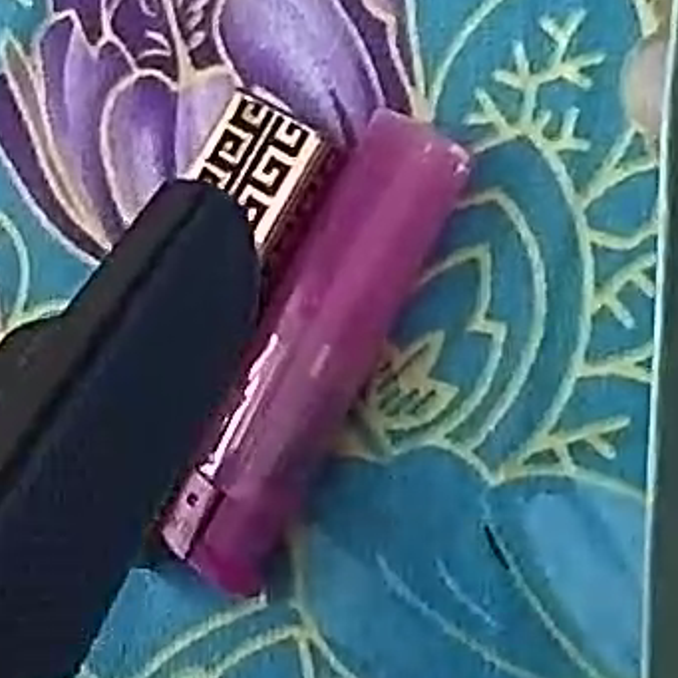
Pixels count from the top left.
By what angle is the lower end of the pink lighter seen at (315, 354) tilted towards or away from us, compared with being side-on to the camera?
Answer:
Away by 2 degrees
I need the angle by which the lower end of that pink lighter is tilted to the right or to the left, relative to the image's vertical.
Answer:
Left by 26 degrees
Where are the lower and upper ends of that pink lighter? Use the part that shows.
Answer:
(208, 582) and (427, 126)
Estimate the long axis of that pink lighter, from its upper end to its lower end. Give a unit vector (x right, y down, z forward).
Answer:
x=-0.44, y=0.90, z=0.00
